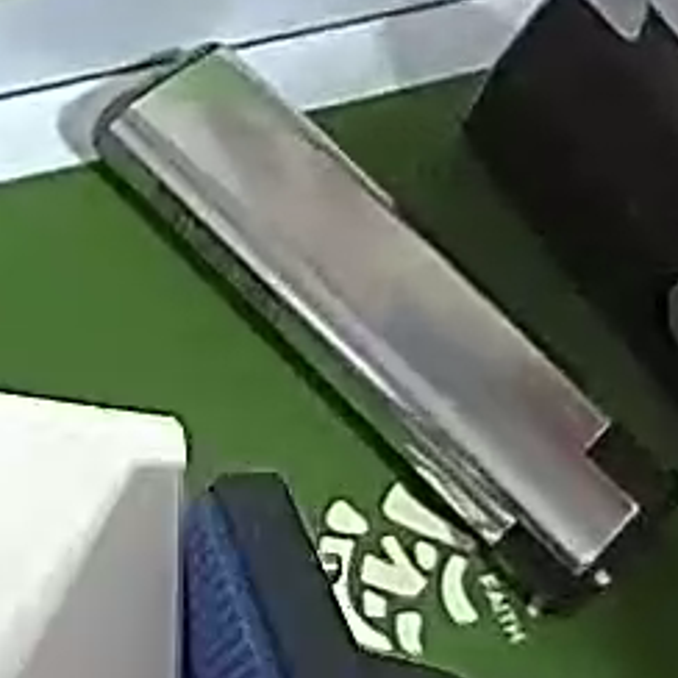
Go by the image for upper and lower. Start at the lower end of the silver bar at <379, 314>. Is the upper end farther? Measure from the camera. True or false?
true
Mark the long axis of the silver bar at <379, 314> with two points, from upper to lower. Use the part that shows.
<133, 71> and <619, 560>
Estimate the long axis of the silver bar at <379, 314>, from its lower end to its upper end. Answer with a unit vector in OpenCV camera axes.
x=-0.69, y=-0.70, z=0.16
